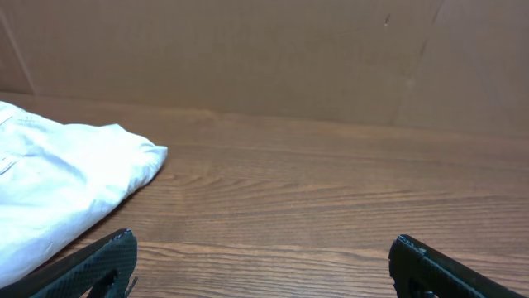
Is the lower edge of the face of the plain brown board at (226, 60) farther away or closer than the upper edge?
farther away
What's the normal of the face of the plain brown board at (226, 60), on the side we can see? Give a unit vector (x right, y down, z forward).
[0.05, 0.55, -0.84]
